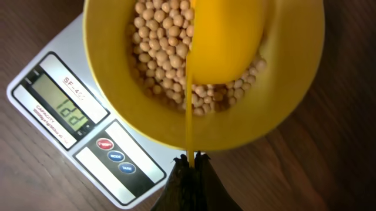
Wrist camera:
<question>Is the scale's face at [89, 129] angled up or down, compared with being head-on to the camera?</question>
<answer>down</answer>
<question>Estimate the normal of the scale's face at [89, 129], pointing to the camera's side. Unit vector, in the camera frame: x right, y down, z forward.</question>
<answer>x=-0.03, y=0.22, z=-0.98</answer>
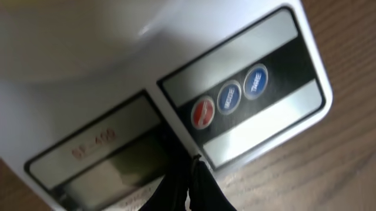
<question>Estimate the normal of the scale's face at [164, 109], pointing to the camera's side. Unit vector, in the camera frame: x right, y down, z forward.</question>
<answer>x=0.10, y=0.24, z=-0.96</answer>
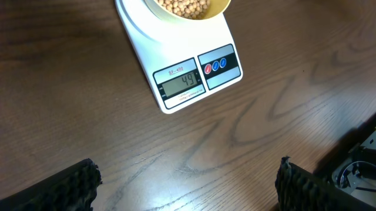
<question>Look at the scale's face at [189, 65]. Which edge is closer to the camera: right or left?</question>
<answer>left</answer>
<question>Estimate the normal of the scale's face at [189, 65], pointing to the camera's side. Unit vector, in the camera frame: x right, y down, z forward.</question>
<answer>x=0.41, y=0.04, z=-0.91</answer>
